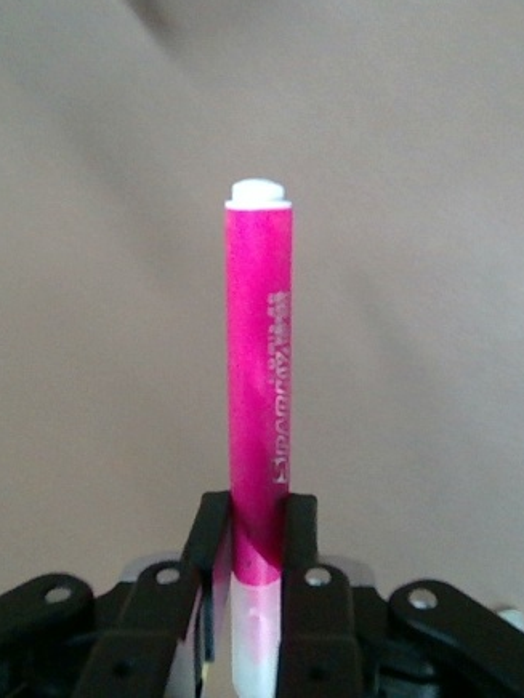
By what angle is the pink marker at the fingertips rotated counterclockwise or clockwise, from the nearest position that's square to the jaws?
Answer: CW by 3°
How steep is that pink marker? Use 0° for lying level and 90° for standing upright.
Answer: 3°
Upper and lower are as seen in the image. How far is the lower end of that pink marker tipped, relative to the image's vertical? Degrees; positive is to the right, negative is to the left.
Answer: -1
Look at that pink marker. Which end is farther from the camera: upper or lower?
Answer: lower
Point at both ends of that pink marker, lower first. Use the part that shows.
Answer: (255, 697) and (260, 180)
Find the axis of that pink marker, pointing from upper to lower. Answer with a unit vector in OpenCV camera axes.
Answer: (-0.01, 0.95, 0.32)
